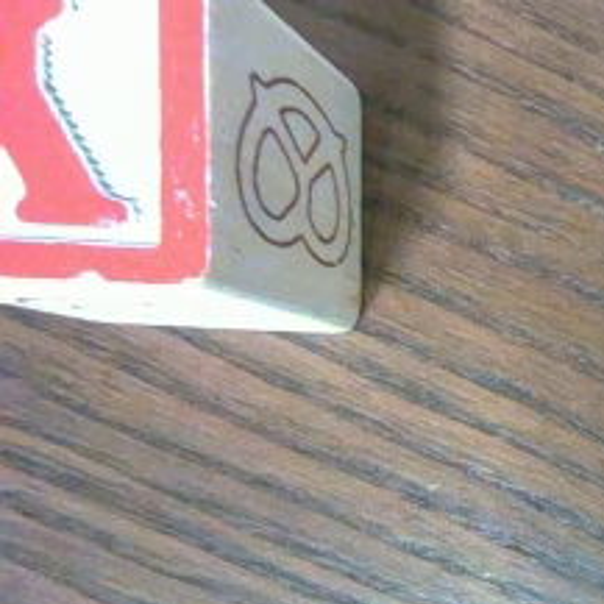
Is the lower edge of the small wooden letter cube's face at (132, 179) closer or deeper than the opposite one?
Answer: Closer.
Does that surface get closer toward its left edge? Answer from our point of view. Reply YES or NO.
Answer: NO
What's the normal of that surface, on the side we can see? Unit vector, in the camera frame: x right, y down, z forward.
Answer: x=-0.44, y=-0.12, z=-0.89
